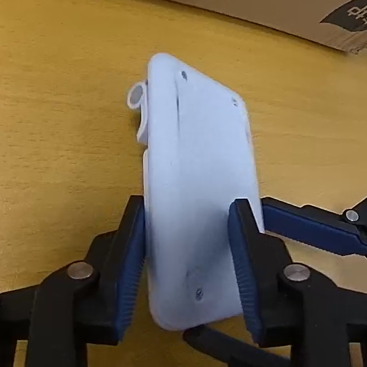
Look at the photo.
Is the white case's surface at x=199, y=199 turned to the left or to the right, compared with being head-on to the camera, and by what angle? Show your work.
Normal (right, down, forward): (0.59, -0.21, -0.78)
Result: 40 degrees to the right

